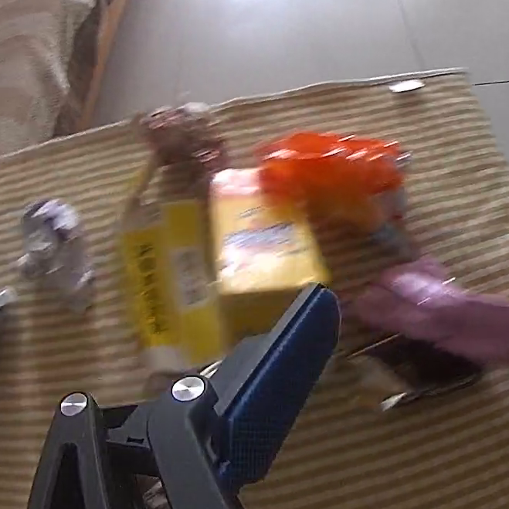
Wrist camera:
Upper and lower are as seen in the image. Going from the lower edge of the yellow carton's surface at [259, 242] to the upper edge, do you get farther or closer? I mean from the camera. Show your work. Normal (right, down, forward): x=-0.04, y=-0.81, z=-0.58
Result: Farther
